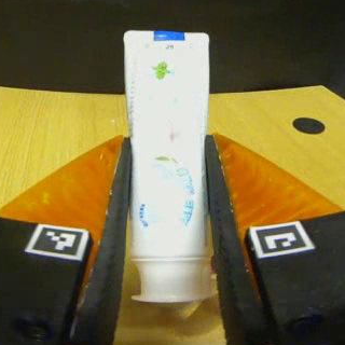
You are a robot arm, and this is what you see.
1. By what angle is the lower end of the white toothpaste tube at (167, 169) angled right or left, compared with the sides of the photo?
0°
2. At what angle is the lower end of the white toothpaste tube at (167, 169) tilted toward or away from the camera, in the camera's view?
away by 2°
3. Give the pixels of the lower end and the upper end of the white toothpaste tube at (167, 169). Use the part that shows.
(167, 302) and (167, 30)
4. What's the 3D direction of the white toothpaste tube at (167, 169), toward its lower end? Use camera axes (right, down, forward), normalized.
[0.00, 1.00, 0.04]
